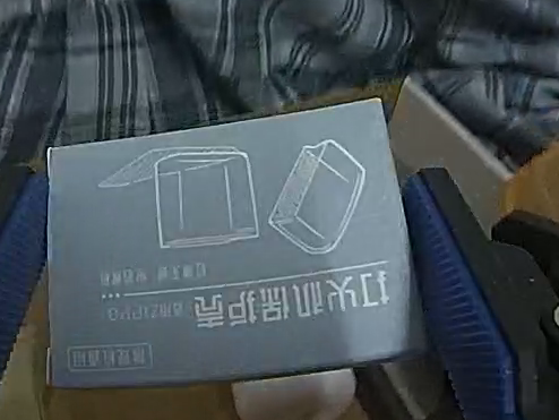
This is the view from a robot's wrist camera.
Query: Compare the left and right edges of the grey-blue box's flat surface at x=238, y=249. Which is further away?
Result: Left.
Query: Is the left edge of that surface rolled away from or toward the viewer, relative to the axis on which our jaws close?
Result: Away.
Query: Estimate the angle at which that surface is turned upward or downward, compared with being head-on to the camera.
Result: 14° up.
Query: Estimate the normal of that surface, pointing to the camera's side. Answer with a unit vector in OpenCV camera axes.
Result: x=-0.09, y=-0.29, z=-0.95
